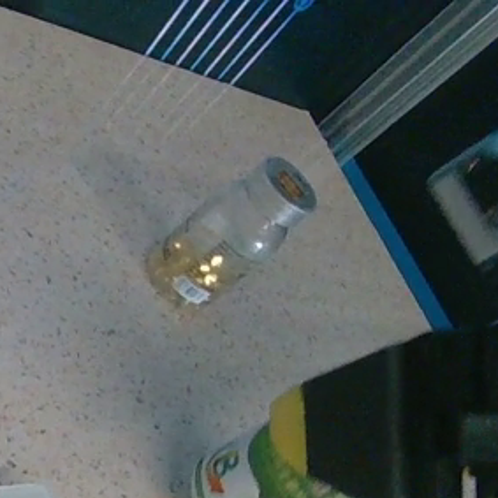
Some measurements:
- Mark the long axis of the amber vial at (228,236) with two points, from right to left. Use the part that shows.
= (303,173) and (159,293)
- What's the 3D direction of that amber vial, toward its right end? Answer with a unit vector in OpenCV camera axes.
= x=0.74, y=-0.59, z=-0.33
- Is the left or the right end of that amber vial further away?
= Left
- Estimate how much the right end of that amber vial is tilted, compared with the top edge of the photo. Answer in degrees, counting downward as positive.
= -40
